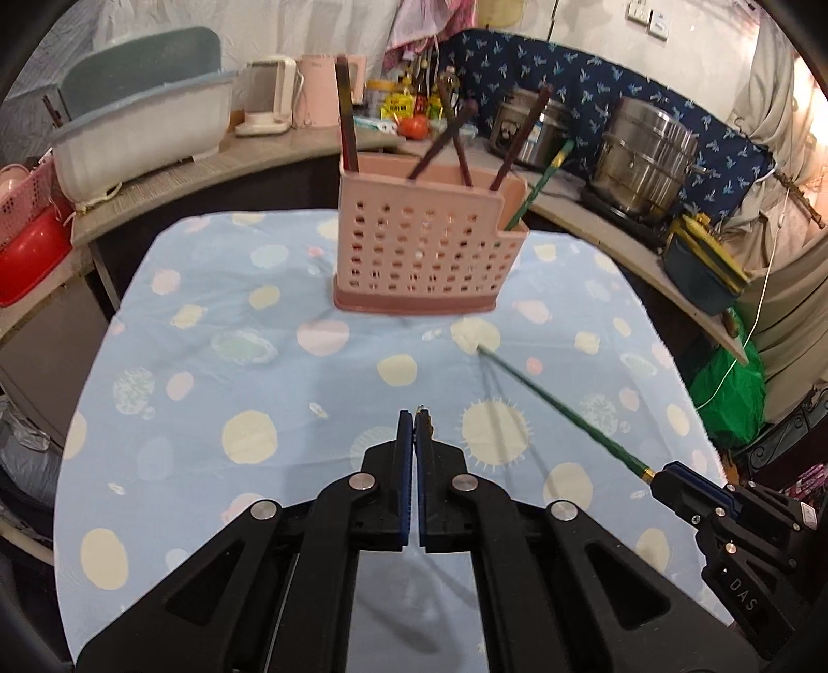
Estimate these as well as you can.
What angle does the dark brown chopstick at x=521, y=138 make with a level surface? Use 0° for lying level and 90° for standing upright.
80°.
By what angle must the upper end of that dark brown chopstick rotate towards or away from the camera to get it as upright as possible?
Turn it away from the camera by 2°.
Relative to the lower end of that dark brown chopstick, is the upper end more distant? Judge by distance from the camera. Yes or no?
No.
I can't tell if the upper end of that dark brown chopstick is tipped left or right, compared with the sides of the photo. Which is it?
Right.
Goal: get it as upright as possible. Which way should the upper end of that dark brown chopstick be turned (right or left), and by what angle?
Turn it left by 10°.
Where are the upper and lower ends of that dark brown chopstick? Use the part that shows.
x=549, y=86 and x=492, y=191
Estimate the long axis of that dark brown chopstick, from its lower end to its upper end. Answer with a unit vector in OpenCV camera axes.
[0.31, -0.57, -0.76]
